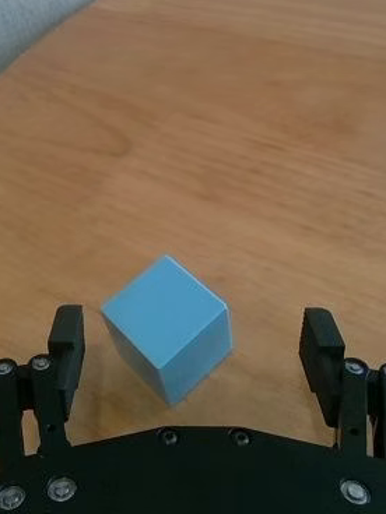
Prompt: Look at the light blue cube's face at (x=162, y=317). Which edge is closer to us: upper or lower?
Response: the lower edge

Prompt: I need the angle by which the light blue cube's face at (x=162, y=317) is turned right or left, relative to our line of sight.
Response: left by 9 degrees

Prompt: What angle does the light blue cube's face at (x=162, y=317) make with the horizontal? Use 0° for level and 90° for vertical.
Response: 0 degrees

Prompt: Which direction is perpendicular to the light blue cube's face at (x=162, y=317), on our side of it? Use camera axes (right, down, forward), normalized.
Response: x=-0.09, y=-0.56, z=-0.82

